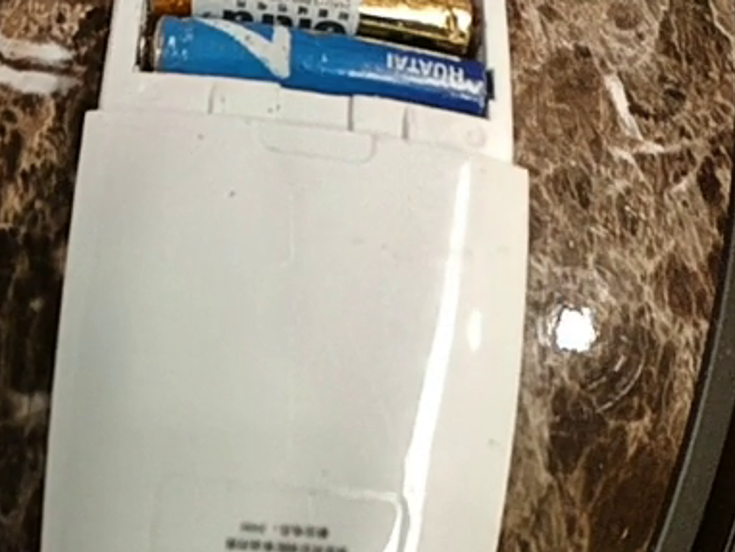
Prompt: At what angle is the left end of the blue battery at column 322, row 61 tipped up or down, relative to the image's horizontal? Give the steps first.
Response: Ends: left column 153, row 42; right column 488, row 96
Result: Up by 9°.

